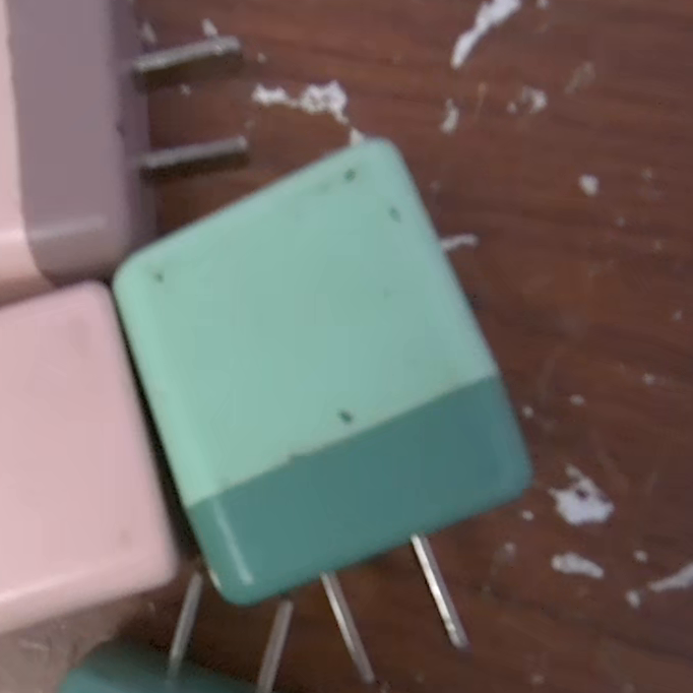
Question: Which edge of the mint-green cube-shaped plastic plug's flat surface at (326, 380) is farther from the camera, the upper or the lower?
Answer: upper

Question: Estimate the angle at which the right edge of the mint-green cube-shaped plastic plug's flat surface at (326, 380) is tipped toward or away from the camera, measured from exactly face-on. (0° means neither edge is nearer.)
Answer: away by 7 deg

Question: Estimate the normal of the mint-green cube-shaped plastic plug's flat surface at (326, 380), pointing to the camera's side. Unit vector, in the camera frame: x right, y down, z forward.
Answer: (0.13, -0.26, -0.96)

